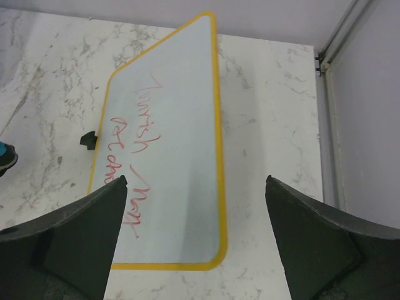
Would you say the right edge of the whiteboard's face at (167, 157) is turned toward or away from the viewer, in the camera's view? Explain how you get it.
Normal (right, down, forward): (-0.59, -0.32, -0.74)
Result: toward the viewer
